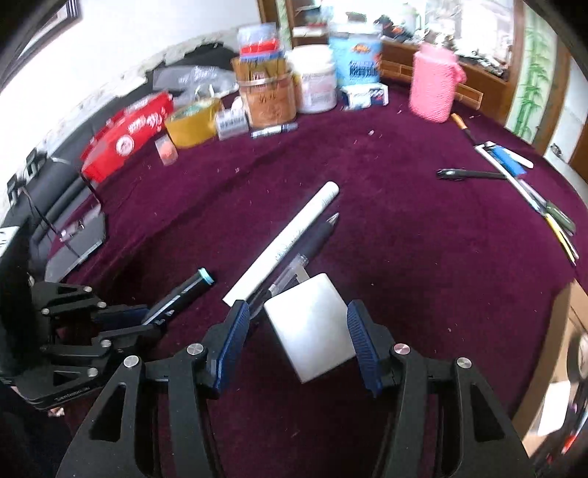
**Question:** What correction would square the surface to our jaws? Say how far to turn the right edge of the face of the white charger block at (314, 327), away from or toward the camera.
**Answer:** turn it away from the camera by 8 degrees

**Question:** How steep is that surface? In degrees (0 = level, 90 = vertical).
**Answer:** 1 degree

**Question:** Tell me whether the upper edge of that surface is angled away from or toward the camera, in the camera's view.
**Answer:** away

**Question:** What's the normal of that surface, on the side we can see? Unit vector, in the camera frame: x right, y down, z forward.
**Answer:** [-0.13, -0.57, -0.81]

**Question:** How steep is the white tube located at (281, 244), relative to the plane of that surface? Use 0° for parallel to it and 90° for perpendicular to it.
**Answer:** 0 degrees

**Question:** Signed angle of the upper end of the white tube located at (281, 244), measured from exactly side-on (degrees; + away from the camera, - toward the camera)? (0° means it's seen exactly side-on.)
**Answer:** 23

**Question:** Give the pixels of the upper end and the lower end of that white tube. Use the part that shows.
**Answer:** (335, 183) and (229, 306)

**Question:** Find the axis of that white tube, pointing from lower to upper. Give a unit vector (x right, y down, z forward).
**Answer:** [0.60, -0.70, 0.39]

